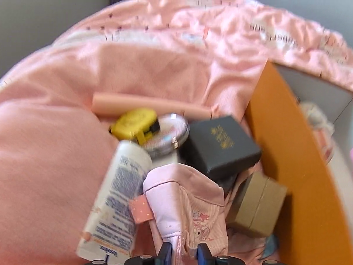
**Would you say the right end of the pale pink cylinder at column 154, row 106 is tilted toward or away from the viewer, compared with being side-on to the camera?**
away from the viewer

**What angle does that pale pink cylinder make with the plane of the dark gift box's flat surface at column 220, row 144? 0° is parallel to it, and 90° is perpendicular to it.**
15°

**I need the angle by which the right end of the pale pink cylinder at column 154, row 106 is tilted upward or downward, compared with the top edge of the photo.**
5° downward

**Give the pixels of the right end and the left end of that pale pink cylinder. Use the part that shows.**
column 217, row 113 and column 91, row 103

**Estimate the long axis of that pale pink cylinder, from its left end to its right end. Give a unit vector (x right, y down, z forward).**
x=0.93, y=0.07, z=0.36

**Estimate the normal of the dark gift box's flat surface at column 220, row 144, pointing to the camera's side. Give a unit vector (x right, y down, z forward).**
x=0.04, y=-0.70, z=-0.71

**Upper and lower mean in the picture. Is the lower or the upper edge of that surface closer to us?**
the lower edge

